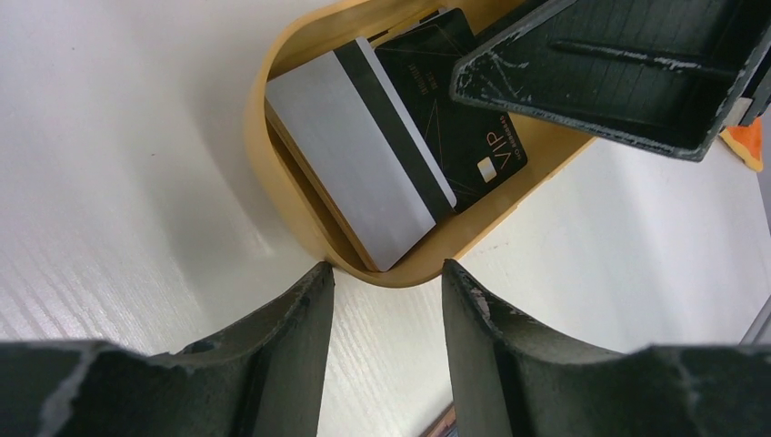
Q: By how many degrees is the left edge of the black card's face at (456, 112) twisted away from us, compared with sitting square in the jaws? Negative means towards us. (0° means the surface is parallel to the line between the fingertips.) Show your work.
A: Normal (right, down, forward): [0.47, -0.03, -0.88]
Line between the fingertips: [1.00, -0.01, -0.01]
Result: -29
